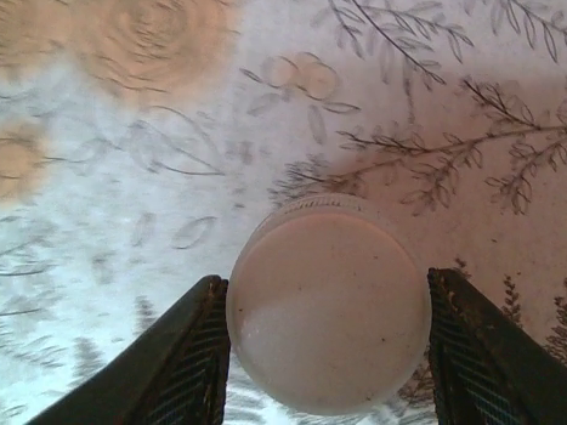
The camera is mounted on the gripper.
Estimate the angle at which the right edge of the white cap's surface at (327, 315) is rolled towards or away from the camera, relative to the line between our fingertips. 1° towards.
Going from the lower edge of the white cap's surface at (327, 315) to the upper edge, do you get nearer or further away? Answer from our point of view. Nearer.
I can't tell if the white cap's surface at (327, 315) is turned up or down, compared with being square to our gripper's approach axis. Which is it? Up.
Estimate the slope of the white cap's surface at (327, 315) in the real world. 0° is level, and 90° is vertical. 2°.
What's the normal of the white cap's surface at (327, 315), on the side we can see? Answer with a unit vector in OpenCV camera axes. x=-0.11, y=0.11, z=-0.99
